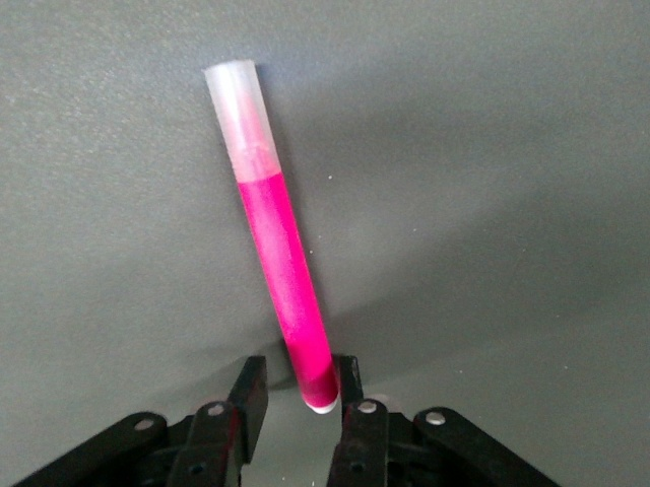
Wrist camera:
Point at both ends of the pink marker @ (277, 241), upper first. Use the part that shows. (225, 63) and (327, 412)
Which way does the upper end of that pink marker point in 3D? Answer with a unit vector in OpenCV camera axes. x=-0.24, y=-0.93, z=-0.28
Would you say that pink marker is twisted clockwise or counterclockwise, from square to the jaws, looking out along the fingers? CCW.
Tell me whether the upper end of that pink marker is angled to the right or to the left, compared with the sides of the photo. Left.
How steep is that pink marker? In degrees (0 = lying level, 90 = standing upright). 3°.
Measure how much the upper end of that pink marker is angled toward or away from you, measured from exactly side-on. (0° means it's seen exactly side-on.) Toward by 17°.
